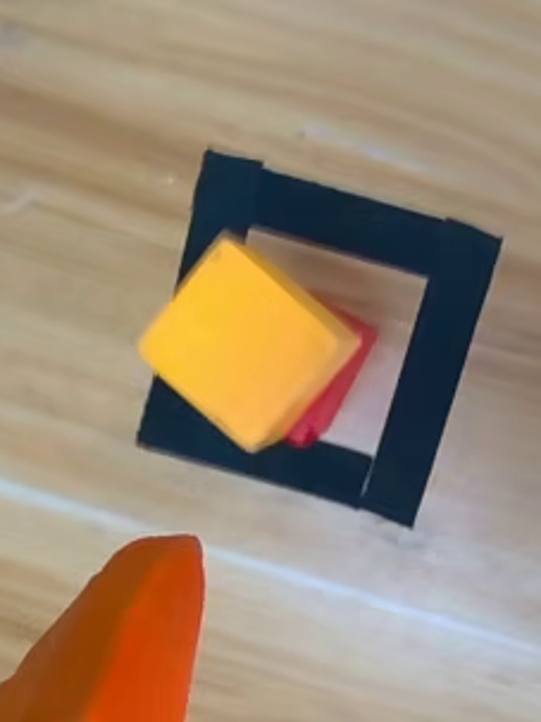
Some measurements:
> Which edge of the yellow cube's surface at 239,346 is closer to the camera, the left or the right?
The right edge
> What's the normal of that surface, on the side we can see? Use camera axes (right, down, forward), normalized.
[-0.24, 0.03, -0.97]
